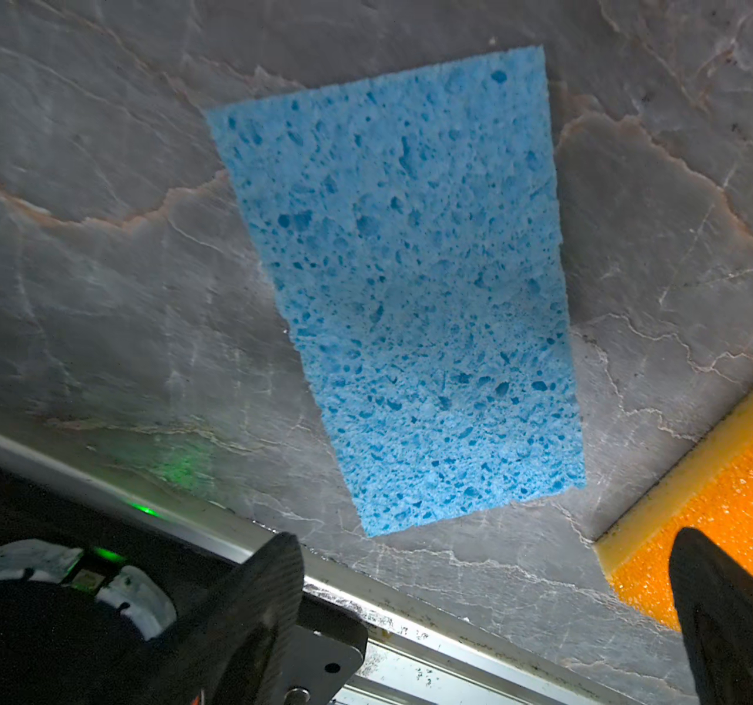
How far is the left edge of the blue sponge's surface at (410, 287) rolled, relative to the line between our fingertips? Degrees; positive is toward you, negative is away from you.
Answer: 6
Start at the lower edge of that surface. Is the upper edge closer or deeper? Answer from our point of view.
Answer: closer
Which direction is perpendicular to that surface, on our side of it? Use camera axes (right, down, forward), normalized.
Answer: x=-0.14, y=0.41, z=-0.90
